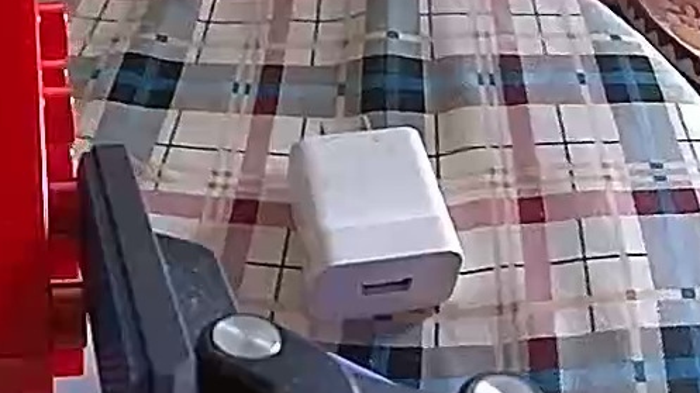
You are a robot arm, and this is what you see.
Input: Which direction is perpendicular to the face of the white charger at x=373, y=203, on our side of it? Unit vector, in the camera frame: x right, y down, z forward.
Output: x=0.10, y=-0.71, z=-0.70
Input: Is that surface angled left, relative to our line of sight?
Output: no
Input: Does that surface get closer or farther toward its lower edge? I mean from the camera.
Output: closer
